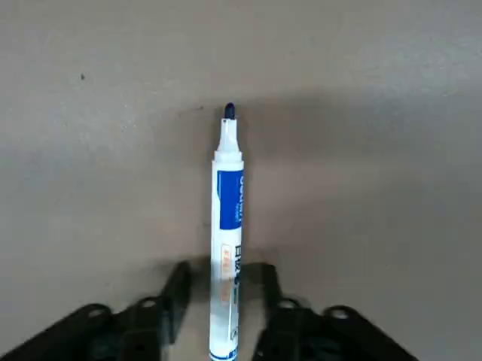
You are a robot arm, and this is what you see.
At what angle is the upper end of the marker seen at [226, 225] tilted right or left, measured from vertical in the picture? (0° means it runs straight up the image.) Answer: right by 2°
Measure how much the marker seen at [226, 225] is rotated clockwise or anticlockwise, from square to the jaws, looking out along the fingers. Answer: clockwise by 3°
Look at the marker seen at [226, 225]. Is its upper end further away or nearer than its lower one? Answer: nearer
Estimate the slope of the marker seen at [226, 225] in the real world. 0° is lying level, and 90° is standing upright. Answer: 4°
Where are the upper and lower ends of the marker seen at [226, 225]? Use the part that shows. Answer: [230, 103] and [221, 360]
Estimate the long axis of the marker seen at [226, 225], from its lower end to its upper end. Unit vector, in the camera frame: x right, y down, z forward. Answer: x=0.04, y=-0.99, z=-0.12
